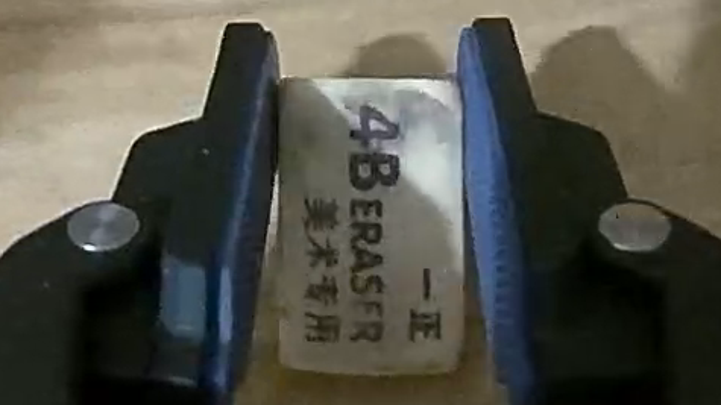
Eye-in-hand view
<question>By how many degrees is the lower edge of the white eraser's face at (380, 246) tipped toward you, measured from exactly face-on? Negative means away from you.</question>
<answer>-8</answer>
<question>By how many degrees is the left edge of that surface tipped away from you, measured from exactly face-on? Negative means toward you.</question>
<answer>-6</answer>
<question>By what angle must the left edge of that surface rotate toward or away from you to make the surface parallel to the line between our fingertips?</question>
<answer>turn it 5° away from me</answer>
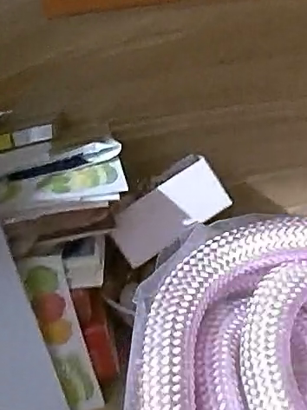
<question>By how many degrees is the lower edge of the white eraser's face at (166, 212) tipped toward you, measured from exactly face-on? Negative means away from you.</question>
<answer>-11</answer>
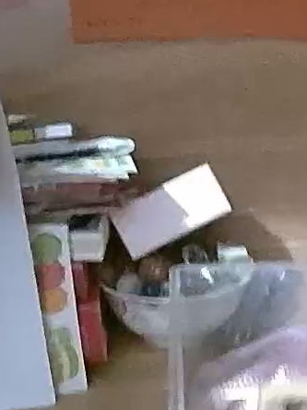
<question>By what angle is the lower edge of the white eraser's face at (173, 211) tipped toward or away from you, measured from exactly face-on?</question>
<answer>1° toward me</answer>
